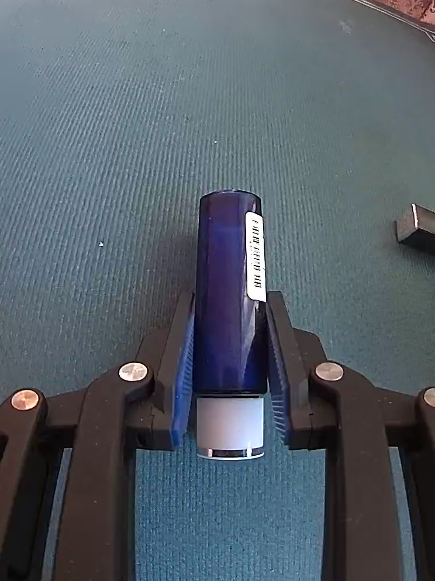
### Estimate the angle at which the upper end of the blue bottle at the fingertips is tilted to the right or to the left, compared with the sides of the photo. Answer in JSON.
{"direction": "right", "degrees": 1}

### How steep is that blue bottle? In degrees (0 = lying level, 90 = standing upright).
10°

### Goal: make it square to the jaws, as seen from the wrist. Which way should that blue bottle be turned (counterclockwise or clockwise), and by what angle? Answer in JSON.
{"turn": "CCW", "degrees": 1}

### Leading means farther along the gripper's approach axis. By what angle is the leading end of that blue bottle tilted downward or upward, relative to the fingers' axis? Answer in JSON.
{"direction": "up", "degrees": 52}

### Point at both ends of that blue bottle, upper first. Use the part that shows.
233,190 and 228,459

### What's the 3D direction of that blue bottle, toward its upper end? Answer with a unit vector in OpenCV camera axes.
(0.03, -0.98, 0.18)

